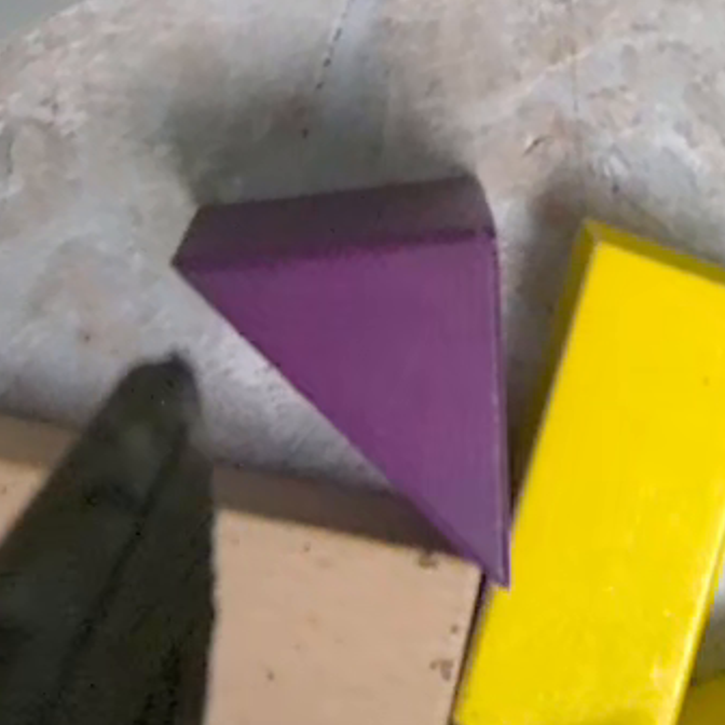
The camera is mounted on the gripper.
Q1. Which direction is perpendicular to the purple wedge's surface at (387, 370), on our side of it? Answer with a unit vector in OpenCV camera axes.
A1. [-0.02, 0.34, -0.94]

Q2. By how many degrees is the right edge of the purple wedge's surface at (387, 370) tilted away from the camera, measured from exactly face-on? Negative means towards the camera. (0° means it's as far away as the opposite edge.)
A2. 0

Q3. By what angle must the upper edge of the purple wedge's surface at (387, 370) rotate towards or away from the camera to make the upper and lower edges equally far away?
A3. Turn it 20 degrees away from the camera

